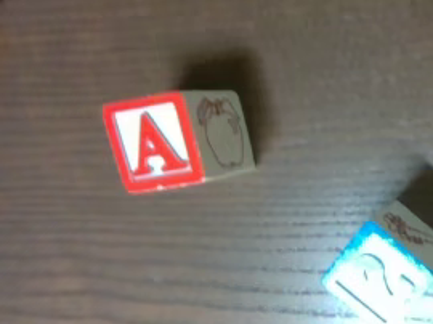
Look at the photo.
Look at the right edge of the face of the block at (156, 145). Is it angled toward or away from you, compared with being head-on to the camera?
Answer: toward
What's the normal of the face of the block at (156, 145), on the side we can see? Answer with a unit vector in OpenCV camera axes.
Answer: x=-0.55, y=0.13, z=-0.83
